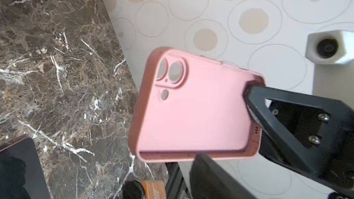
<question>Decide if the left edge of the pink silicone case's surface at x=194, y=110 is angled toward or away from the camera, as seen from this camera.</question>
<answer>Toward.</answer>
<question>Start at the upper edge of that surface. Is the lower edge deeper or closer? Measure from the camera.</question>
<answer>Deeper.</answer>
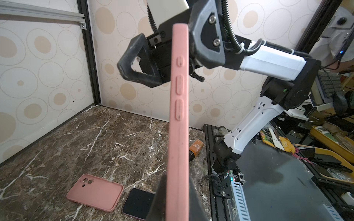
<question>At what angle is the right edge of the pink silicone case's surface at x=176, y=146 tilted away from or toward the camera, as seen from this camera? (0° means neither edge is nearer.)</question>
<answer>Toward by 1 degree.</answer>
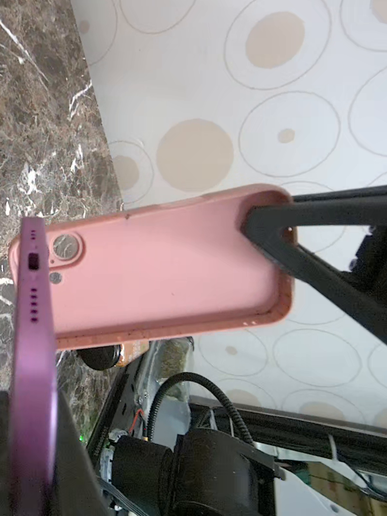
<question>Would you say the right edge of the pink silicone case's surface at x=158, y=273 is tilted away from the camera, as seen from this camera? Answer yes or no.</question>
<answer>Yes.</answer>
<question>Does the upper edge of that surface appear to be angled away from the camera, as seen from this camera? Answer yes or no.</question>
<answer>No.</answer>
